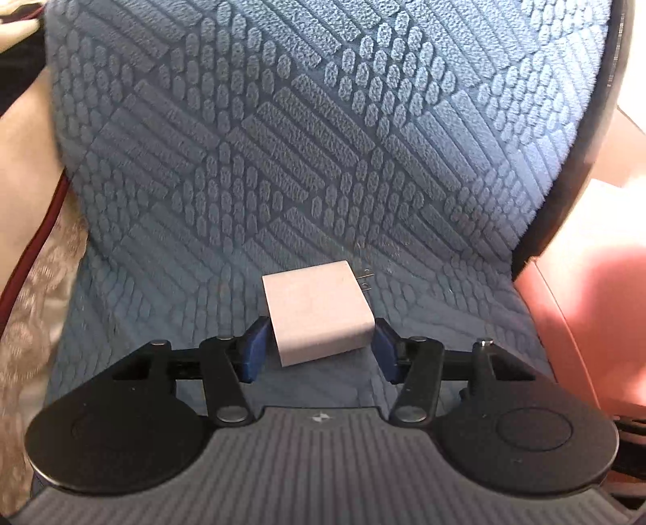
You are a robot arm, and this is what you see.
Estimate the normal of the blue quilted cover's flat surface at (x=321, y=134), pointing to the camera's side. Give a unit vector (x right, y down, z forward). [0.07, 0.68, -0.73]
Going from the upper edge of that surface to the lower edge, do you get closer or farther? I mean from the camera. farther
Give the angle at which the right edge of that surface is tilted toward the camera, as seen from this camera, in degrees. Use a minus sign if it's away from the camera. -4
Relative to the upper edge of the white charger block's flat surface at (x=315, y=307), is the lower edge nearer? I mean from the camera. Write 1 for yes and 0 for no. 1
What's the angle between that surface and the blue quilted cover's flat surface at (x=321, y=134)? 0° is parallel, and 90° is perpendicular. 88°
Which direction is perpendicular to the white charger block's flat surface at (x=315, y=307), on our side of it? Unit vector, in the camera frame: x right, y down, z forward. [0.03, -0.70, -0.71]
